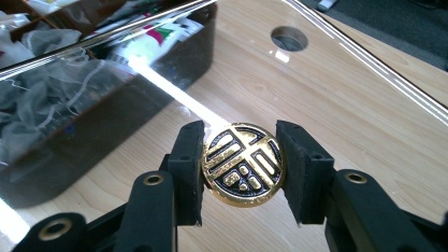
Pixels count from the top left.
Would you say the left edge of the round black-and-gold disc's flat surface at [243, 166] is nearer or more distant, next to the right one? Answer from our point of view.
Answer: nearer
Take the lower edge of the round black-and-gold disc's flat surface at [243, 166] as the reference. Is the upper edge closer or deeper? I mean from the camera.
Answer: deeper
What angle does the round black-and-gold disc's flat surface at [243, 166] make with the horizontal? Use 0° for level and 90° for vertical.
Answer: 4 degrees
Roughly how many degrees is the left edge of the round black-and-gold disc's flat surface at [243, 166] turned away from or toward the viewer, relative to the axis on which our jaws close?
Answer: 3 degrees toward
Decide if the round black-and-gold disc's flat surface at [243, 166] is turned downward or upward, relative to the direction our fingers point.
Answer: up
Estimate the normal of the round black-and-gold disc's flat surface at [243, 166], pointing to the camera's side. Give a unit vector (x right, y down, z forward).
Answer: (0.07, -0.44, -0.90)
